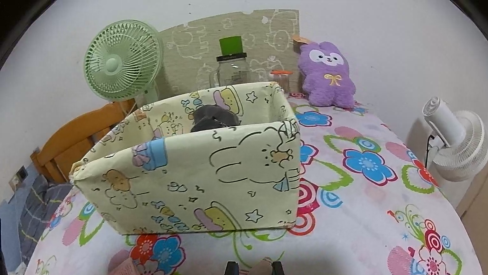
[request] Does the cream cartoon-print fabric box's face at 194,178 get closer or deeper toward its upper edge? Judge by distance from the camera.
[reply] Closer.
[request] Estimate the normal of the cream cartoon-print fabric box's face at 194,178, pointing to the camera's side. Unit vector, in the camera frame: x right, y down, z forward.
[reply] x=-0.03, y=0.45, z=-0.89
